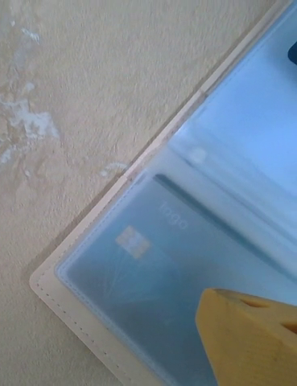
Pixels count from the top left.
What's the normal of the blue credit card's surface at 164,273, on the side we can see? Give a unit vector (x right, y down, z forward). x=0.00, y=-0.10, z=-0.99
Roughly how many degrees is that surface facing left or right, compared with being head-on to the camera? right by 2 degrees
